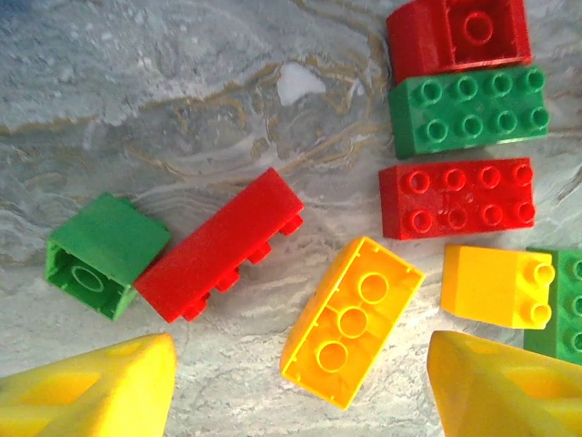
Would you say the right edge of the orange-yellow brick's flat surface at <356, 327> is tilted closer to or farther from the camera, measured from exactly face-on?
farther from the camera
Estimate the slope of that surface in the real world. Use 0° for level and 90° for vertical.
5°
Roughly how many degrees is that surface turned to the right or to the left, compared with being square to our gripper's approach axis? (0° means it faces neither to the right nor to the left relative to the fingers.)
8° to the right
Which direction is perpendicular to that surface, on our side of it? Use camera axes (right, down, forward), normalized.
x=0.09, y=-0.06, z=-0.99
